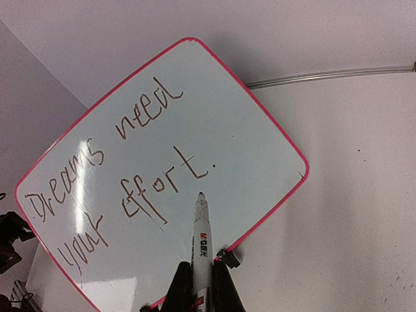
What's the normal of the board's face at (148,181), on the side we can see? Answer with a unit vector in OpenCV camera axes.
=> (0.08, -0.11, -0.99)
